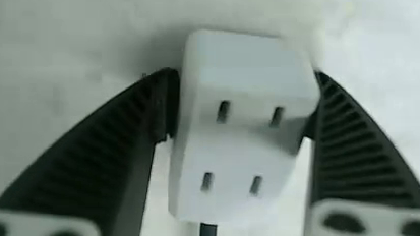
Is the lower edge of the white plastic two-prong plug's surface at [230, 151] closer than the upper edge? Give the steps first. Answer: Normal (right, down, forward): x=0.01, y=0.66, z=-0.75
Result: No.
